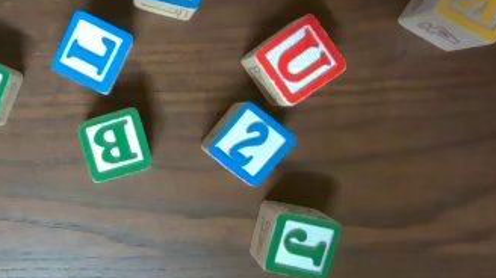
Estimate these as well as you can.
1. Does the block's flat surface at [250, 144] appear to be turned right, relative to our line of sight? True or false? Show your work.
Normal (right, down, forward): [0.22, 0.07, -0.97]
Result: True.
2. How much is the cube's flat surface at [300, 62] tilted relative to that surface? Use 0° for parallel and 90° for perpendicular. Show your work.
Normal (right, down, forward): [0.22, 0.08, -0.97]
Other normal: [0.22, 0.07, -0.97]
Result: 0°.
